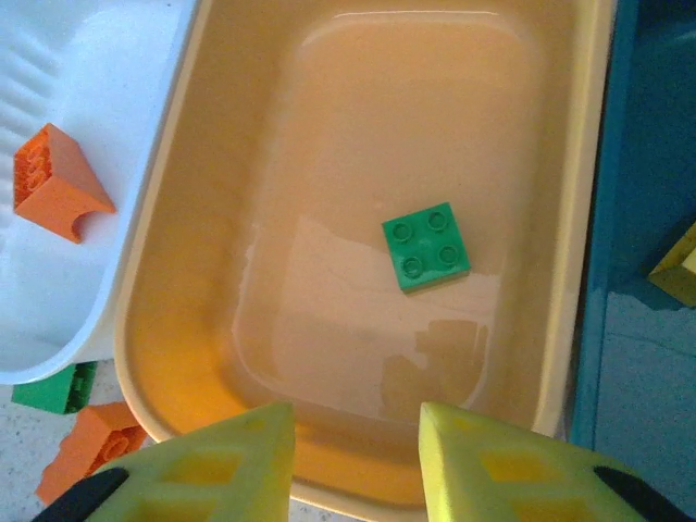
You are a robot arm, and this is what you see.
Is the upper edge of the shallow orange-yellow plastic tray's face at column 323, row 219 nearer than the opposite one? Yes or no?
No
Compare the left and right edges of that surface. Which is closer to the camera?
Right
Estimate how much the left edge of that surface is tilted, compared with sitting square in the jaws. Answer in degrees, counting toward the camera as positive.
-15
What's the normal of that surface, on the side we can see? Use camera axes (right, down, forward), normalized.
(-0.27, -0.19, -0.94)
